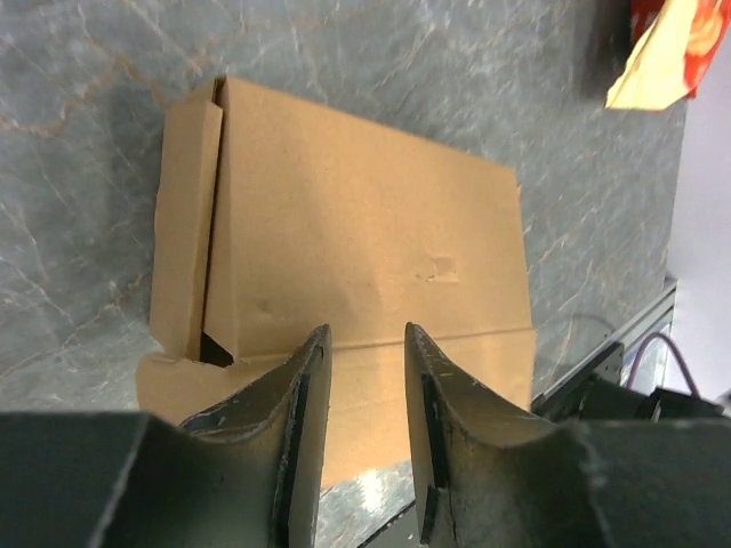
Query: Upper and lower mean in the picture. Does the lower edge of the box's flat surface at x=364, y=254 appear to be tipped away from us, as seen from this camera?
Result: nope
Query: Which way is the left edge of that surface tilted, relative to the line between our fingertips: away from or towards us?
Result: towards
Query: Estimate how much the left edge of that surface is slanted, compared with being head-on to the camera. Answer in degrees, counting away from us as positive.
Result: -40
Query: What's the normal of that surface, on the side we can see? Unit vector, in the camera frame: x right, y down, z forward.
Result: (0.64, -0.08, -0.76)
